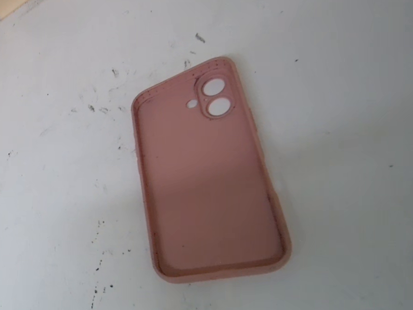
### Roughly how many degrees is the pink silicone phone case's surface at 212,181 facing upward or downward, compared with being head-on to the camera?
26° upward

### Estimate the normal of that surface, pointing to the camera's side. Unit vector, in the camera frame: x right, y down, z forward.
[-0.16, -0.49, -0.85]

